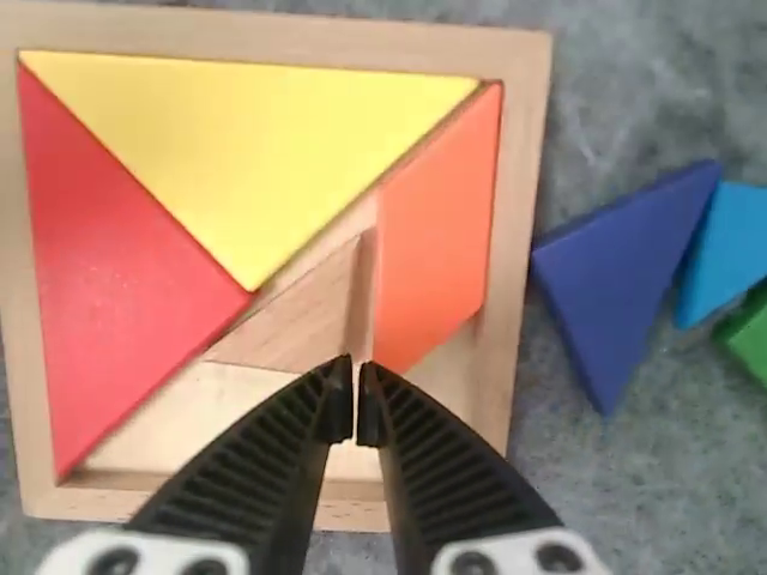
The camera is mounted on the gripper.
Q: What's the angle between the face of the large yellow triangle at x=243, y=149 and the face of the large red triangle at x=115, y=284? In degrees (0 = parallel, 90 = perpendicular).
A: 1 deg
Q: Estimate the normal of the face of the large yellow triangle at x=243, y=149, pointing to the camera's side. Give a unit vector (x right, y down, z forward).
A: x=0.02, y=0.23, z=-0.97
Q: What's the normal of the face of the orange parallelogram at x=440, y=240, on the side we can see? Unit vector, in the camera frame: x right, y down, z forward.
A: x=0.02, y=0.26, z=-0.96
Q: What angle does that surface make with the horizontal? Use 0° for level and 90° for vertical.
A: 1 deg
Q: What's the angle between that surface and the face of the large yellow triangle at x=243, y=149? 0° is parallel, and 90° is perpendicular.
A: 2 deg
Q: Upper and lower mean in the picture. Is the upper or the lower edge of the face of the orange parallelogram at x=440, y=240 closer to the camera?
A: the upper edge
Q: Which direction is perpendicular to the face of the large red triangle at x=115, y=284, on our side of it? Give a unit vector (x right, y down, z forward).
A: x=-0.01, y=0.24, z=-0.97
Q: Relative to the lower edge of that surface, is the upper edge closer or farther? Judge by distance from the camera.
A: closer
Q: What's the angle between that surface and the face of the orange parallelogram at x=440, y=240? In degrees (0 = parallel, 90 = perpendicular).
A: 2 deg
